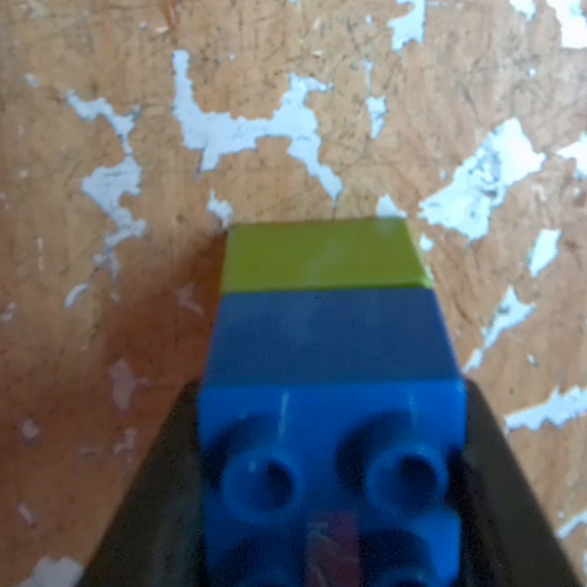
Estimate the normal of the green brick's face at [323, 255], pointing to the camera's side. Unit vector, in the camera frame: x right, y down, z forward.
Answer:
x=-0.04, y=-0.86, z=-0.51
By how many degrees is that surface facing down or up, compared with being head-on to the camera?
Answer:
62 deg up
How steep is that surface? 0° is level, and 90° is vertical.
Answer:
88 deg
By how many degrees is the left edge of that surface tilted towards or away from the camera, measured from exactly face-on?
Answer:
3 deg away
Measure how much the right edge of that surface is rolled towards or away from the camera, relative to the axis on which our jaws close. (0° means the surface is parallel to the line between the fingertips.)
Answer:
1 deg towards
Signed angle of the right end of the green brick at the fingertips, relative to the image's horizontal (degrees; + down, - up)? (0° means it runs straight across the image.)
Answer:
-3
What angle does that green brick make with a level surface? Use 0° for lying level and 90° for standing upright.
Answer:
4 deg
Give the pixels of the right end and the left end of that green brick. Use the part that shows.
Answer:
[429, 251] and [222, 260]
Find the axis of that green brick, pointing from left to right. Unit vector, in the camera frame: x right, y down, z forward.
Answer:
x=1.00, y=-0.03, z=-0.03
